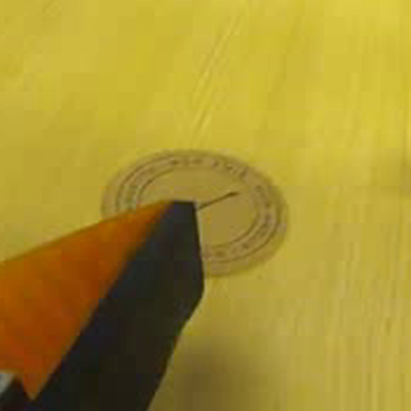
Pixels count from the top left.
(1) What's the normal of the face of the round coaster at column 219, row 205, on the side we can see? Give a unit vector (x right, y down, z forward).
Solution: (0.05, -0.60, -0.80)
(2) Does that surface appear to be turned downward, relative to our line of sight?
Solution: no
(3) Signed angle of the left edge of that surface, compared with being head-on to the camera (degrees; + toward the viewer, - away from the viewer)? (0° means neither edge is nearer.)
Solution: 4
